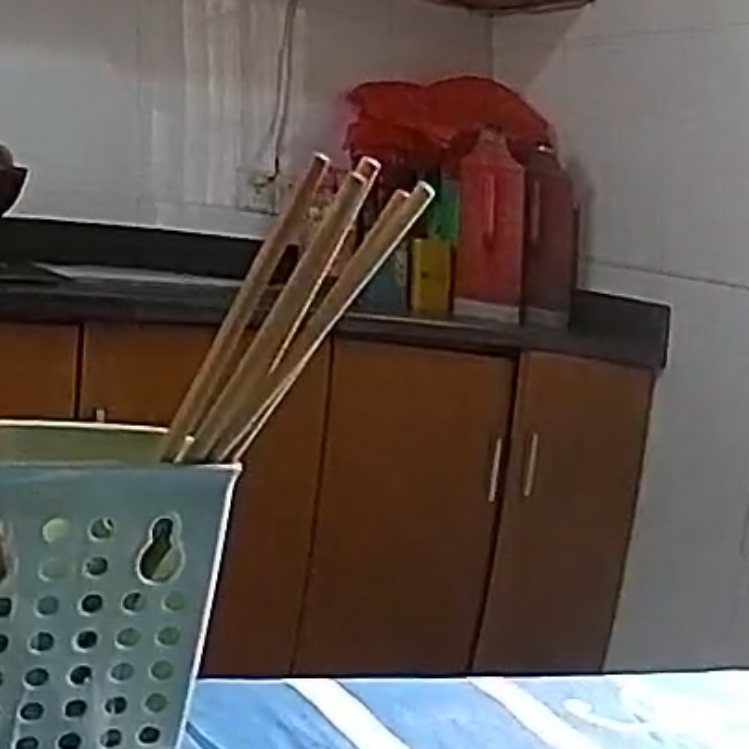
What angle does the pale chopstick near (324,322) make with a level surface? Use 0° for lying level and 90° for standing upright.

59 degrees

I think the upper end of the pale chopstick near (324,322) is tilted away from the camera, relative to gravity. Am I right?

no

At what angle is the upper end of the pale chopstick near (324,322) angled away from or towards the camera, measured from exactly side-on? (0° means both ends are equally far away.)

towards the camera by 10 degrees

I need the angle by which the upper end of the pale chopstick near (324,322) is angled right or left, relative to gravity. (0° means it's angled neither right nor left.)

right by 30 degrees

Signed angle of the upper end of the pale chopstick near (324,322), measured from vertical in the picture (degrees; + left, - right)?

-36

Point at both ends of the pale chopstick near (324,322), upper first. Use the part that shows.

(421,182) and (222,460)

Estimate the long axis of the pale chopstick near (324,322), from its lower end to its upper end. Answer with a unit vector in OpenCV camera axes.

x=0.62, y=-0.77, z=-0.18

